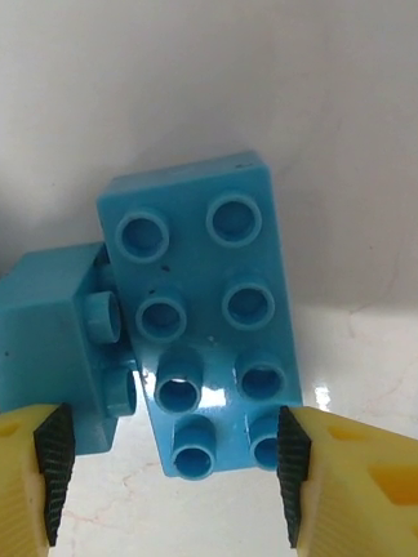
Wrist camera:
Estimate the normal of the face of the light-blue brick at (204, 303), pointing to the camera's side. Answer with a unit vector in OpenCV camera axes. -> (0.04, 0.35, -0.93)
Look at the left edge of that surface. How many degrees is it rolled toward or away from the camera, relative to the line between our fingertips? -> 2 deg away
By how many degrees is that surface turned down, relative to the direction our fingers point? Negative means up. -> -9
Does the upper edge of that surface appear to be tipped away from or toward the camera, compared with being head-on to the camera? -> Toward
